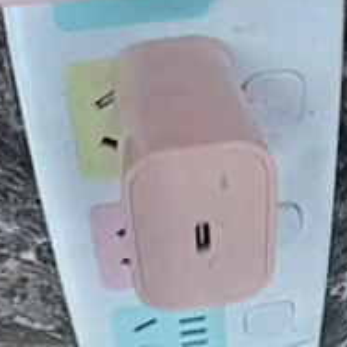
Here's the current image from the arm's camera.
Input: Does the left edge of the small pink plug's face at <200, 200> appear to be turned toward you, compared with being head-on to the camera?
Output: yes
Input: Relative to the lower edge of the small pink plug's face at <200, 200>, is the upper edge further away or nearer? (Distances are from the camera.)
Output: nearer
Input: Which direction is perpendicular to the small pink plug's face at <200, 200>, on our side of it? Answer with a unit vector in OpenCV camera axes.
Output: x=0.08, y=0.62, z=-0.78
